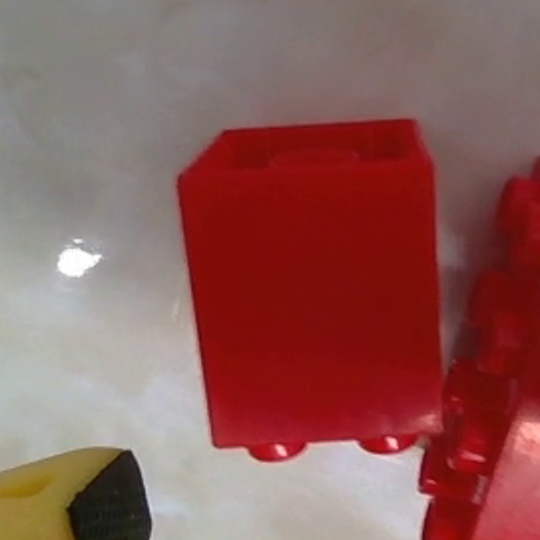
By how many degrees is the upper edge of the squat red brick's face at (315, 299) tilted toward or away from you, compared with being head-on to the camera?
toward me by 24 degrees

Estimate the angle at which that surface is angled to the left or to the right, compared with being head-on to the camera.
to the left by 3 degrees

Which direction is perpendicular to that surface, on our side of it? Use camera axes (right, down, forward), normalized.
[-0.10, 0.36, -0.93]

